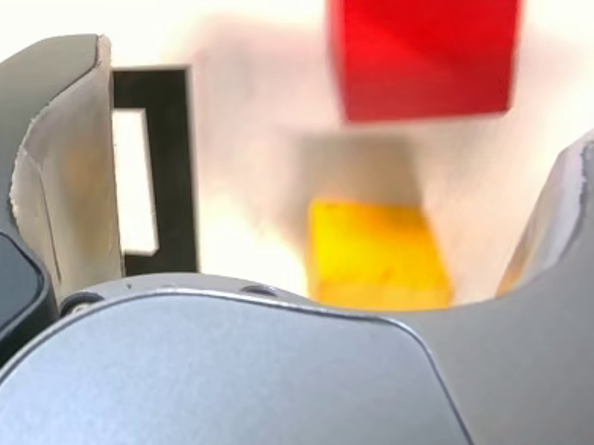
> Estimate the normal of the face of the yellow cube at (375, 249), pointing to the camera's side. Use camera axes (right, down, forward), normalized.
(0.09, -0.76, -0.65)
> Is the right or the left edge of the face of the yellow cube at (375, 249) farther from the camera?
Right
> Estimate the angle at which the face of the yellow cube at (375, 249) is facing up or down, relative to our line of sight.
48 degrees up
